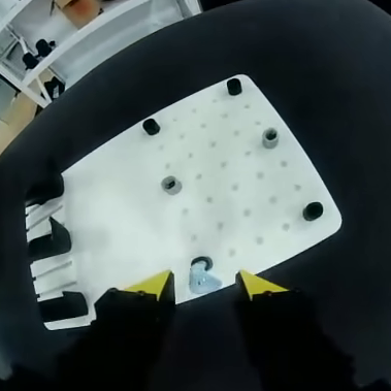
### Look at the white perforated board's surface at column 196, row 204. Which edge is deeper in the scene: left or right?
left

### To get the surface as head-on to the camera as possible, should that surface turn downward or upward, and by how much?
turn it 14 degrees down

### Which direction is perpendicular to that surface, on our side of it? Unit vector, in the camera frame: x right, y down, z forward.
(-0.27, -0.28, -0.92)

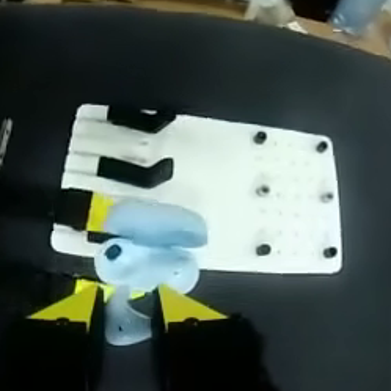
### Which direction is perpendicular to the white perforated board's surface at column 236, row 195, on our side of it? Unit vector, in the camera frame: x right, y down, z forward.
(0.20, -0.30, -0.93)

